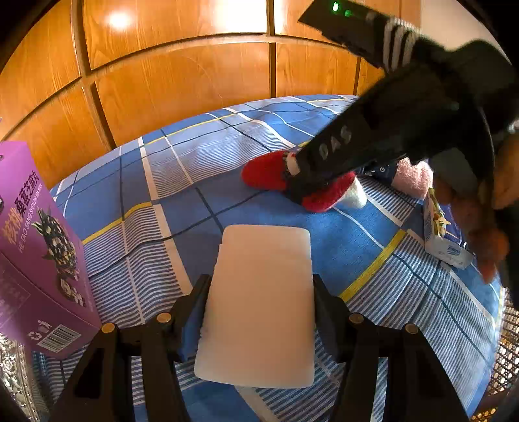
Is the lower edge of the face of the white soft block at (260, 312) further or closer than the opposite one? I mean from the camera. Closer
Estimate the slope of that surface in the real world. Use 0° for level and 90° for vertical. 1°
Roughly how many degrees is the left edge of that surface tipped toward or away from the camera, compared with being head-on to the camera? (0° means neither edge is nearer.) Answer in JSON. {"direction": "away", "degrees": 1}
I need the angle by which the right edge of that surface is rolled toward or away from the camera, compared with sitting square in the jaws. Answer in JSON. {"direction": "toward", "degrees": 2}
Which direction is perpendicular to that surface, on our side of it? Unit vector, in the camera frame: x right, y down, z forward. (-0.02, -0.69, -0.72)
